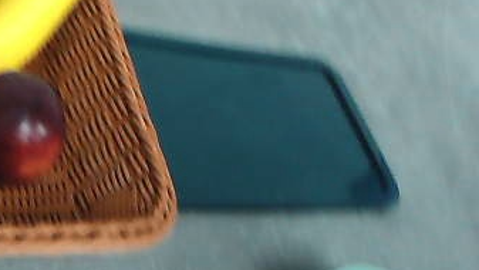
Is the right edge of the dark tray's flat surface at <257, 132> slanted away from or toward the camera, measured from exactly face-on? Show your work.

Normal (right, down, forward): x=0.57, y=-0.55, z=-0.61
Result: away

